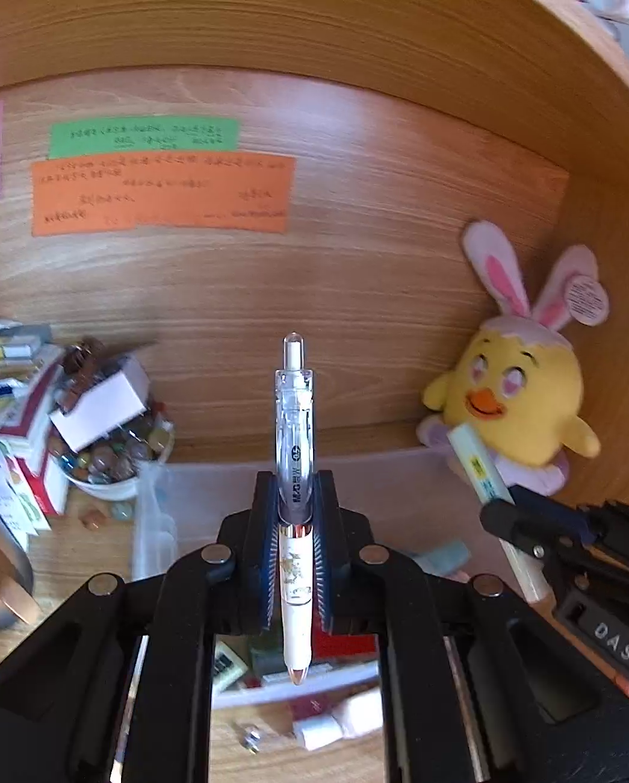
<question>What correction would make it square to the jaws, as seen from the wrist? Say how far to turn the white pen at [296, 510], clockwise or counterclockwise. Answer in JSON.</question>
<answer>{"turn": "clockwise", "degrees": 1}</answer>
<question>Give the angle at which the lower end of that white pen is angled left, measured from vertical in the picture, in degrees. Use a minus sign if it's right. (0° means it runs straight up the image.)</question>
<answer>0</answer>
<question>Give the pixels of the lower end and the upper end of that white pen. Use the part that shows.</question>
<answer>[297, 683] and [295, 333]</answer>
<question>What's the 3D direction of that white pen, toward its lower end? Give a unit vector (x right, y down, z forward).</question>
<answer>[0.00, 1.00, 0.05]</answer>
